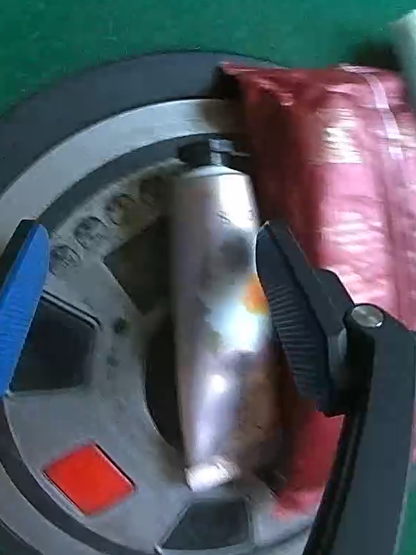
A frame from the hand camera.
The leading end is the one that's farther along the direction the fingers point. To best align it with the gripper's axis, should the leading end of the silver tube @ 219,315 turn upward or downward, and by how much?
Turn it 54° down.
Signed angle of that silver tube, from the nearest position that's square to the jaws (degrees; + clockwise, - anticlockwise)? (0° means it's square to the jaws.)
-5
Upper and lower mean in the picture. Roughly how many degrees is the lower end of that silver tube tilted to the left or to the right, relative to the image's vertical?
4° right.
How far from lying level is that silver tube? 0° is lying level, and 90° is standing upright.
1°.
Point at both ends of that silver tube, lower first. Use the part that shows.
230,487 and 202,140
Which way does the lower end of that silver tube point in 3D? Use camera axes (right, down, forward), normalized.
[0.09, 1.00, 0.03]
